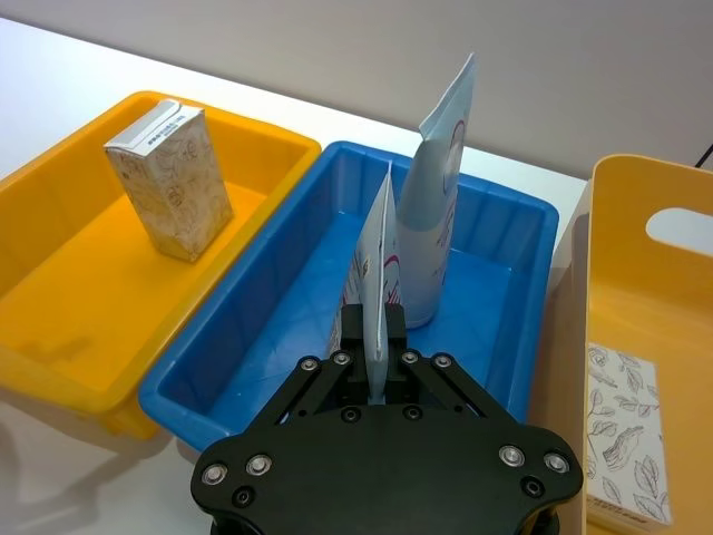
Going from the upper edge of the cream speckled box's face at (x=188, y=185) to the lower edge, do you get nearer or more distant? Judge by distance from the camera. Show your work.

Normal (right, down, forward): (0.91, 0.34, -0.23)
Result: more distant

